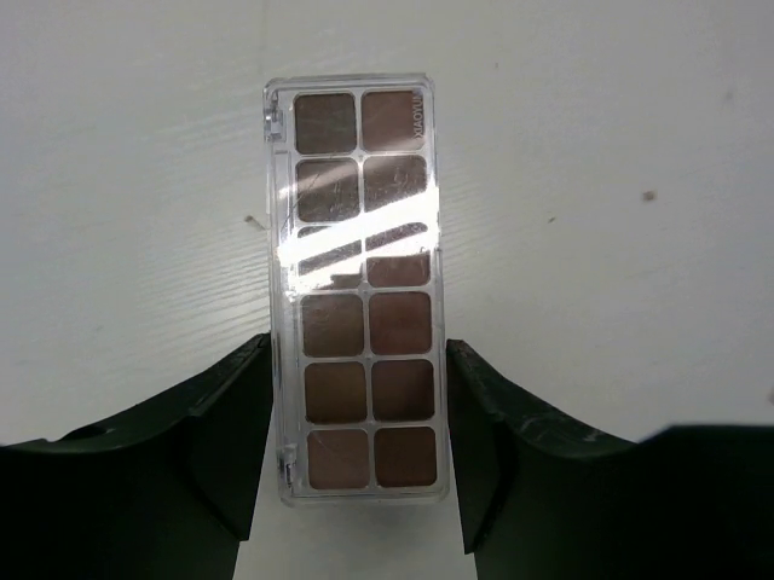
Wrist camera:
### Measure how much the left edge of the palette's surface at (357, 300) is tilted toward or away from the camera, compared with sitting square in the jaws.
Away by 1 degree

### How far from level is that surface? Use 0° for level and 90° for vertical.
7 degrees

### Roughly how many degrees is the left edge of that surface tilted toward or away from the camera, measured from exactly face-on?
Away by 4 degrees

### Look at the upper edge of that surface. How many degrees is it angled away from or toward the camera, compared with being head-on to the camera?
Toward by 2 degrees

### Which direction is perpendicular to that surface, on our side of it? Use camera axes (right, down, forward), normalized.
(0.00, 0.01, -1.00)

